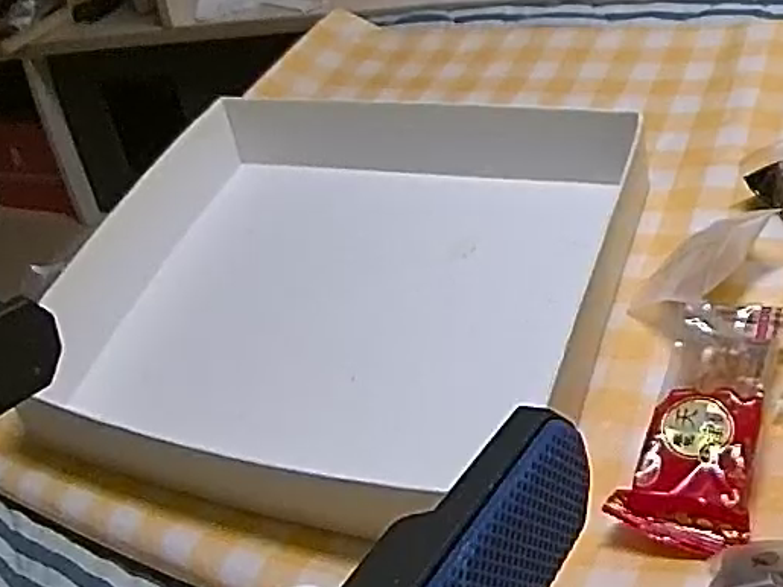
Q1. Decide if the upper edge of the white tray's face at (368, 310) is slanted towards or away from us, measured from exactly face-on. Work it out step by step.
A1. Normal (right, down, forward): x=-0.28, y=-0.74, z=-0.61
Result: Away

